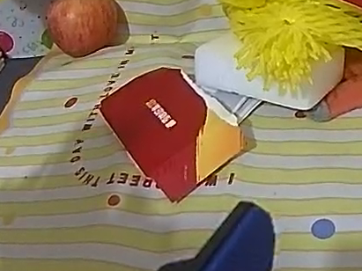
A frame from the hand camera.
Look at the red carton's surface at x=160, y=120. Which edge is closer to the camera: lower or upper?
Lower.
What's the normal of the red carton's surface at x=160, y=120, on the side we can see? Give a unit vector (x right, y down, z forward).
(-0.44, -0.72, -0.54)
